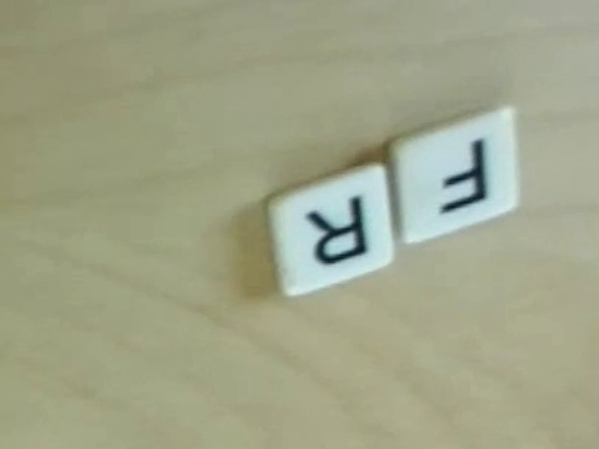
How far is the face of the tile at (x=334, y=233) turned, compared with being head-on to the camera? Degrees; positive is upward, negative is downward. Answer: -16
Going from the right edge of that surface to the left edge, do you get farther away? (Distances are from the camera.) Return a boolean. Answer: False
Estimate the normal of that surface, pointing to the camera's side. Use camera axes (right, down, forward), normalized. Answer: [0.44, 0.24, -0.86]
